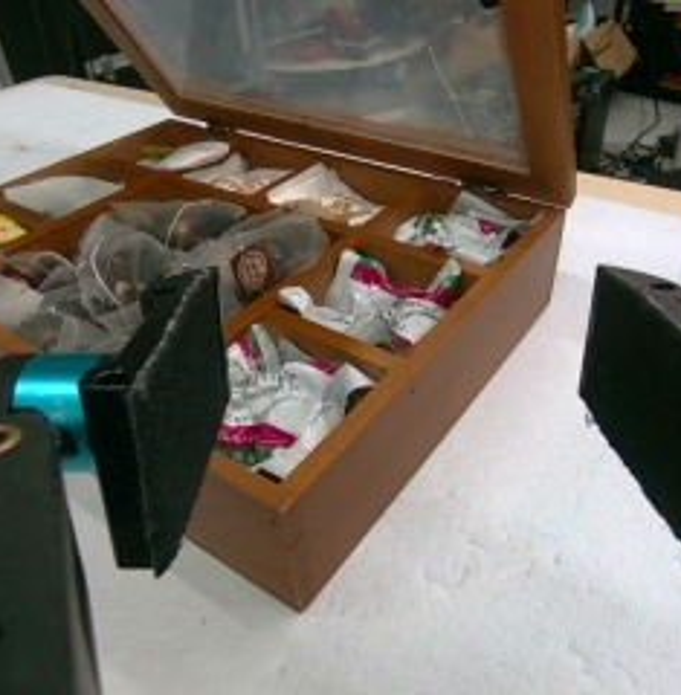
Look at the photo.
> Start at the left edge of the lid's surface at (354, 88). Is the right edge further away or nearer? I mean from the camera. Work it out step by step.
Normal (right, down, forward): (-0.52, 0.79, -0.31)
Result: nearer
